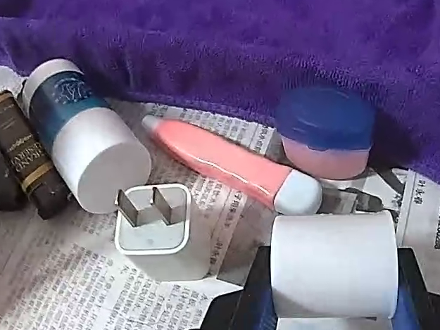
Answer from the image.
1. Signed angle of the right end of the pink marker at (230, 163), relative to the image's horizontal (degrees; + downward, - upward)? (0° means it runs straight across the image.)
27
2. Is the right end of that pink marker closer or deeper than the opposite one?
Closer
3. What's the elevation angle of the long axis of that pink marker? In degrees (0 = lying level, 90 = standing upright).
0 deg
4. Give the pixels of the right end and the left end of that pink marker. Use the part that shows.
(318, 208) and (143, 117)
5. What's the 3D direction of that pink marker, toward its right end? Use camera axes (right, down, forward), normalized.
x=0.78, y=0.40, z=-0.48
